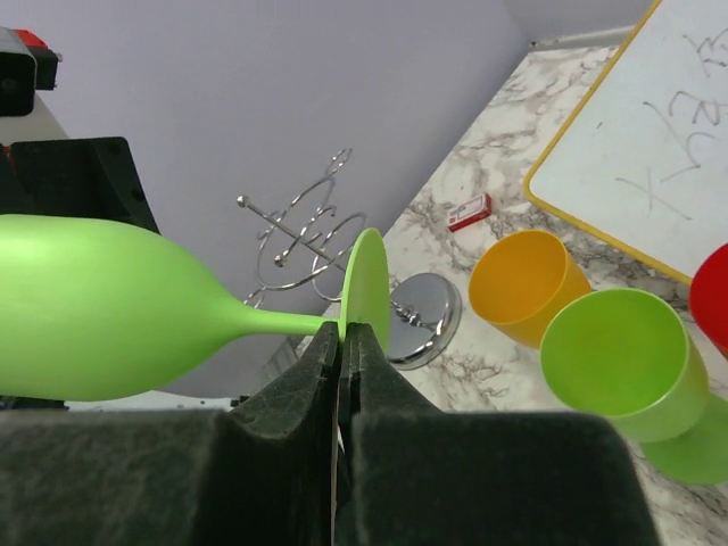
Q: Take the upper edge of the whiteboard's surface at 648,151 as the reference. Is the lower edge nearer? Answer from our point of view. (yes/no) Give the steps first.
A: Normal (right, down, forward): (-0.33, -0.27, -0.91)
Result: Yes
